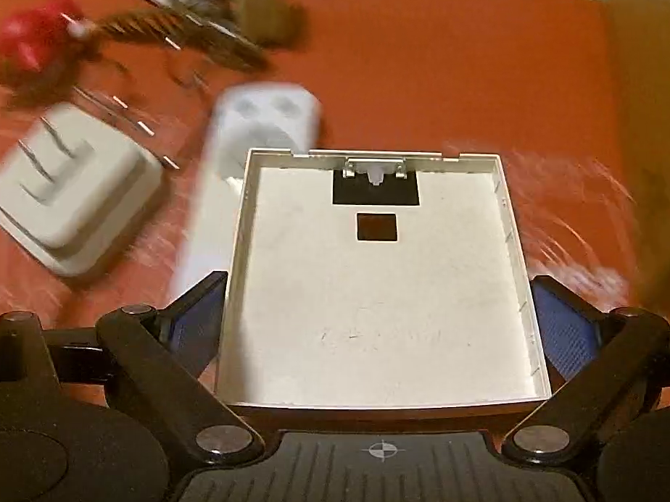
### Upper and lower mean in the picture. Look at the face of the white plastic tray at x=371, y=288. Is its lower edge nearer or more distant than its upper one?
nearer

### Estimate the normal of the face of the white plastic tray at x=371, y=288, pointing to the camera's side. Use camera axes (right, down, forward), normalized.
x=-0.03, y=-0.50, z=-0.86

